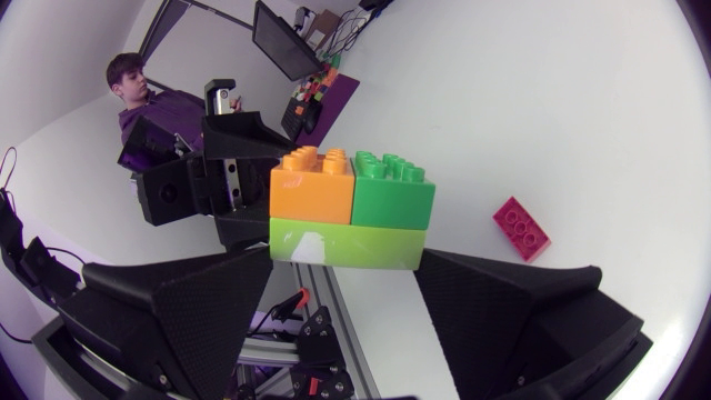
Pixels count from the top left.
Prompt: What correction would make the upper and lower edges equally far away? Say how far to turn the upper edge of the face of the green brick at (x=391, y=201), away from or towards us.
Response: turn it away from us by 14°

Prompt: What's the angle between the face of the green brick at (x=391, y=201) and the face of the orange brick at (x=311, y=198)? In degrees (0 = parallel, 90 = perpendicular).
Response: 1°

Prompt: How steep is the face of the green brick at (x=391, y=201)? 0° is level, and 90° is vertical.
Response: 66°

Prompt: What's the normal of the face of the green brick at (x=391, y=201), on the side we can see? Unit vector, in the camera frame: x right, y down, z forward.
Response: (0.06, 0.23, -0.97)

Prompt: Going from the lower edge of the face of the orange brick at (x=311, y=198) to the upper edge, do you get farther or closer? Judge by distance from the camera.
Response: closer

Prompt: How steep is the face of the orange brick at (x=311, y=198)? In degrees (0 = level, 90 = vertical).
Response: 65°

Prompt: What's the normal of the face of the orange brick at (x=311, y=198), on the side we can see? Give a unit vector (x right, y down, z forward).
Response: (0.04, 0.22, -0.97)

